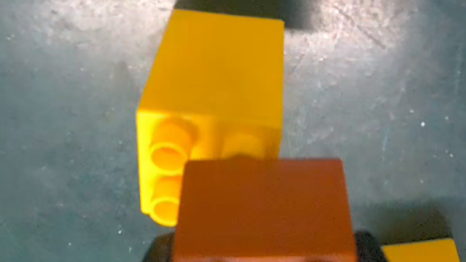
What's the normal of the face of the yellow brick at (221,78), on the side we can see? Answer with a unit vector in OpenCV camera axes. (0.02, -0.70, -0.71)
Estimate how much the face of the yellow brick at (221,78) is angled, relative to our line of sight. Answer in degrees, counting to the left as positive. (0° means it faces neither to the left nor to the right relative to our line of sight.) -1
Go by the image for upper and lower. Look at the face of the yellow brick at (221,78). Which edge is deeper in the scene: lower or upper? upper
